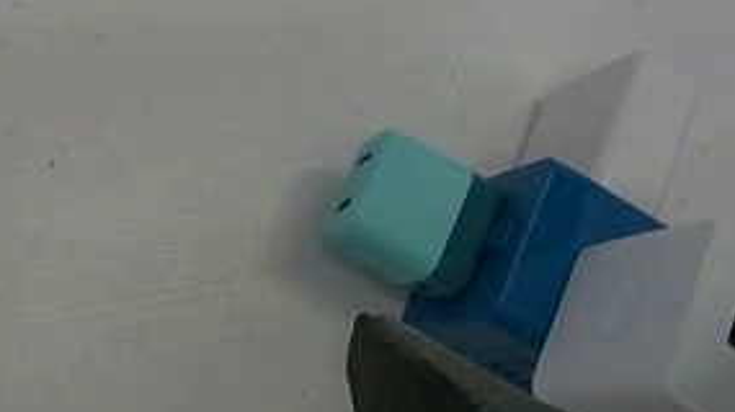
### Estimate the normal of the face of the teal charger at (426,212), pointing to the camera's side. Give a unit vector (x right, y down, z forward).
(0.39, -0.20, -0.90)

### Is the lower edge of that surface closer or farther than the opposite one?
Closer.

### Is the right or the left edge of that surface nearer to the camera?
Left.

